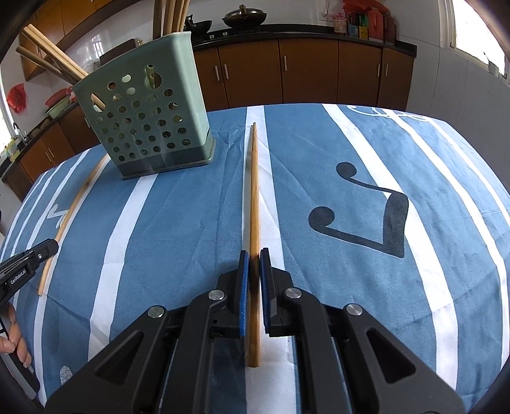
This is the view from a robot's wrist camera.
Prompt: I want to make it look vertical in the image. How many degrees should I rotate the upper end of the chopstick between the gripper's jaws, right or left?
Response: 0°

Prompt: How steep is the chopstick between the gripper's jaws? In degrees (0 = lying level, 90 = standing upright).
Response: 0°

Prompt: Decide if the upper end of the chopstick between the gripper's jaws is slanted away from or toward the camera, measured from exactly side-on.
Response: away

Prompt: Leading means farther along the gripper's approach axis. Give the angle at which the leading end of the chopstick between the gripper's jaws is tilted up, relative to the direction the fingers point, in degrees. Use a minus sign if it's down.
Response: 35

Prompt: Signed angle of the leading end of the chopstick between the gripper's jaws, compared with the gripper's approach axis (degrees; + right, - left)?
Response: 0

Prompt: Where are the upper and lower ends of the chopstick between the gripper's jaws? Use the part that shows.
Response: [254, 123] and [254, 367]

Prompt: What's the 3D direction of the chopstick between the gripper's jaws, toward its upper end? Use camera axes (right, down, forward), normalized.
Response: x=0.00, y=-0.77, z=0.64

